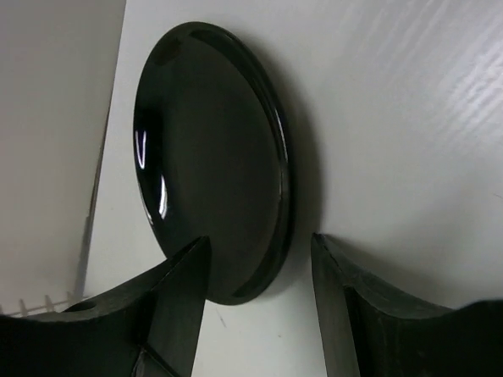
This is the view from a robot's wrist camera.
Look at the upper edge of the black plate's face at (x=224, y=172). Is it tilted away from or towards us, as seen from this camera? towards us
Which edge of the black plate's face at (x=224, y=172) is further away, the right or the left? the left edge
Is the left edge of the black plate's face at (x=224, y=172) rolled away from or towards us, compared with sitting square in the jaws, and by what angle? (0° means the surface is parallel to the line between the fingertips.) away from us by 47°
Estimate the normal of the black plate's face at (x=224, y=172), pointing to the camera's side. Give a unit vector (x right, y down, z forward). x=-0.78, y=0.15, z=-0.61
